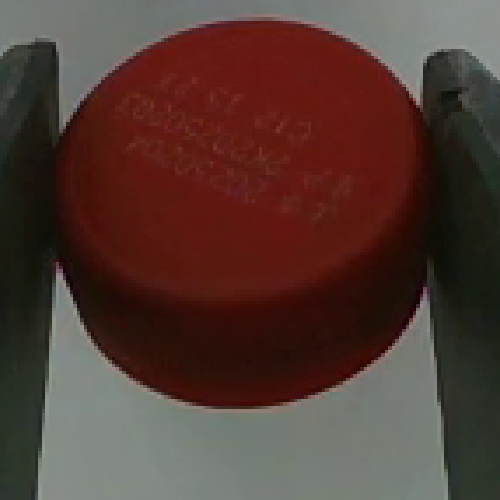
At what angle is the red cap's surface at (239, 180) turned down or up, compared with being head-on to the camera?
up by 29°

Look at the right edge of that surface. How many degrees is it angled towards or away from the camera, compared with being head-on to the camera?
towards by 4°

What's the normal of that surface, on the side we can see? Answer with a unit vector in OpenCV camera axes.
(-0.05, -0.44, -0.90)

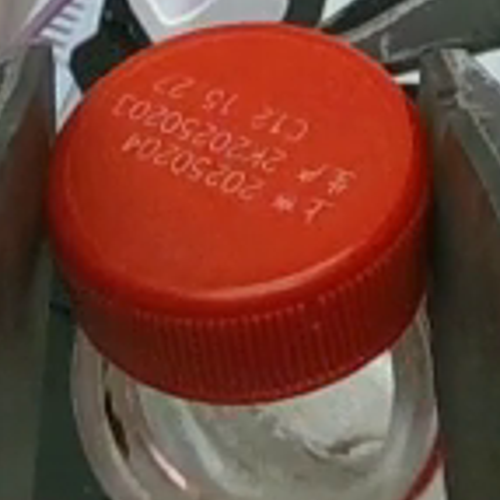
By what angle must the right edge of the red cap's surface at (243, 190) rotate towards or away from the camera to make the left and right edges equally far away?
turn it away from the camera by 10°

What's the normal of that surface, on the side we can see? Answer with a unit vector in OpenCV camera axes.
(-0.14, -0.58, -0.80)

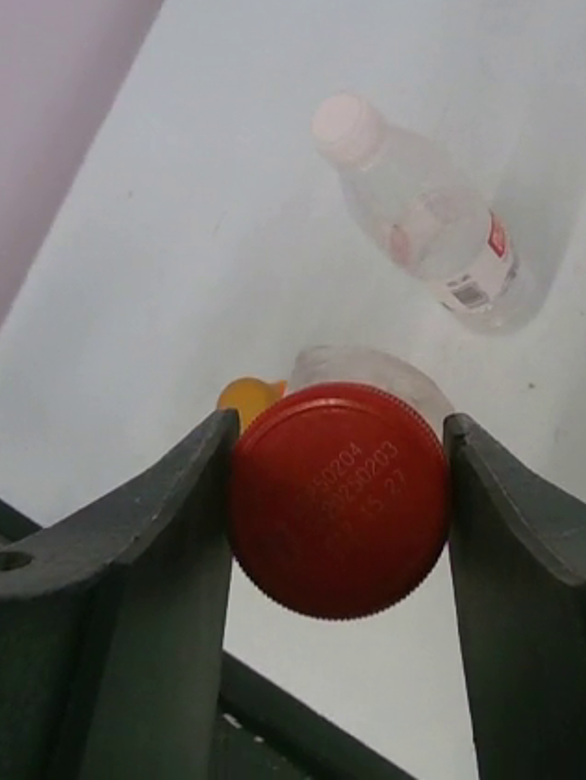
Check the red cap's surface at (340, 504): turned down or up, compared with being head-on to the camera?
down

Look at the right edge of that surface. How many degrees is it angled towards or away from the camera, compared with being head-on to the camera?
towards by 3°

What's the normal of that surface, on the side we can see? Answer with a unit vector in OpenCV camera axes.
(-0.12, 0.08, -0.99)

